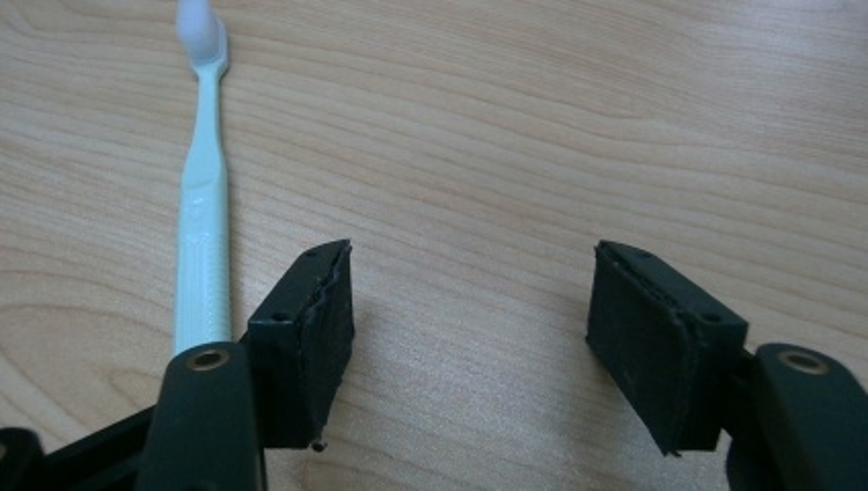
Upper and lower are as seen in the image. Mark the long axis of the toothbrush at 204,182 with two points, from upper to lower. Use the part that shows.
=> 211,1 and 199,350
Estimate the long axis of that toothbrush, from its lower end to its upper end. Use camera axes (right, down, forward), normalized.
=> x=-0.24, y=-0.83, z=0.51
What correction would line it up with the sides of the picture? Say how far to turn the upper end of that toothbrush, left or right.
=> turn it 2 degrees left
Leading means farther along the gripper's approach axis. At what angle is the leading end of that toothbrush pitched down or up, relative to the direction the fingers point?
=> 40 degrees up
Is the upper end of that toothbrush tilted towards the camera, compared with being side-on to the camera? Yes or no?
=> no
